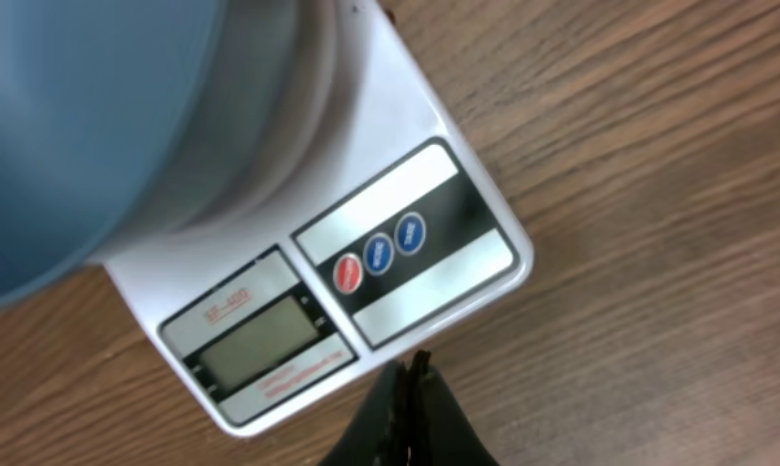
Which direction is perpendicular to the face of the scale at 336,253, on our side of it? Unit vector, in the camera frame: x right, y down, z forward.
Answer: [-0.17, 0.18, -0.97]
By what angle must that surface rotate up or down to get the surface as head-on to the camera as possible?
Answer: Turn it up by 14 degrees.
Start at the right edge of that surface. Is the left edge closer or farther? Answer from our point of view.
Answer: Farther.
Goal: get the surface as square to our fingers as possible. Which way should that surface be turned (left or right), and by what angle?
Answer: Turn it right by 6 degrees.
